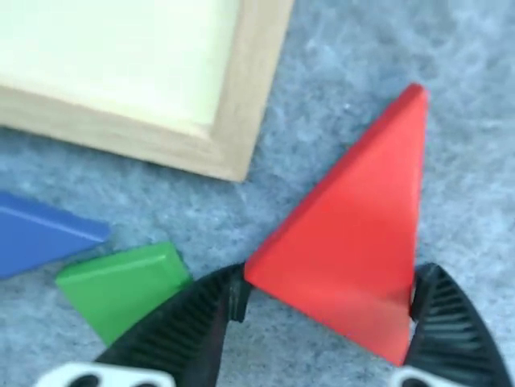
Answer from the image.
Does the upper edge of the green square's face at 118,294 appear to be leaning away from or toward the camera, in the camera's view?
toward
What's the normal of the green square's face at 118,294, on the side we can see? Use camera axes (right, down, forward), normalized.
(0.00, 0.51, -0.86)
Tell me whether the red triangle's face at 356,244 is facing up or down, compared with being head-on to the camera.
down
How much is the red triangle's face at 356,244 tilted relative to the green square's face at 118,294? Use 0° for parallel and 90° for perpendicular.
3°
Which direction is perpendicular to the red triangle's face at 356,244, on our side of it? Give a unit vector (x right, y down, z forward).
(-0.05, 0.48, -0.88)
